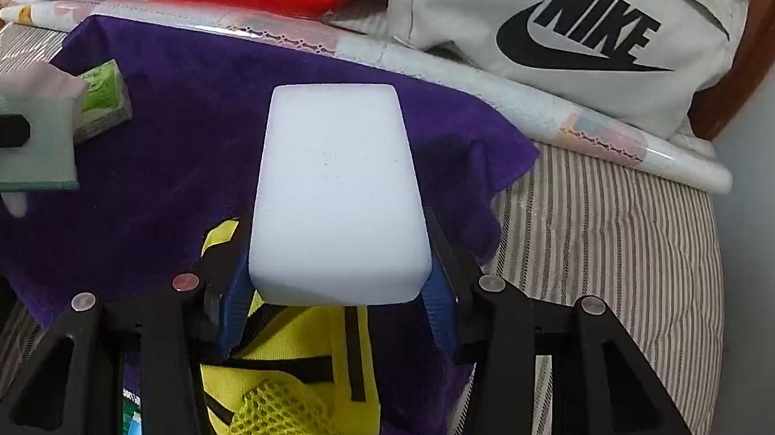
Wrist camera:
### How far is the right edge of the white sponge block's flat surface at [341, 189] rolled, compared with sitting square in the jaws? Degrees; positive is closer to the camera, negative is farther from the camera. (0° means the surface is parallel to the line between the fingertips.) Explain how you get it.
Normal (right, down, forward): [0.10, -0.48, -0.87]
Line between the fingertips: [0.99, -0.02, 0.14]
Result: 1

